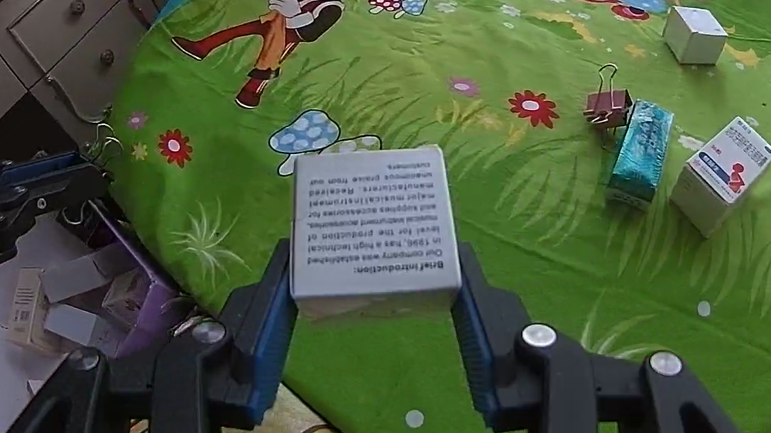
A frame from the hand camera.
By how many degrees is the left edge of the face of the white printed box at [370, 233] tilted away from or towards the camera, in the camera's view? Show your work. Normal (right, down, forward): (-0.06, -0.40, -0.91)
Result: away from the camera by 5 degrees
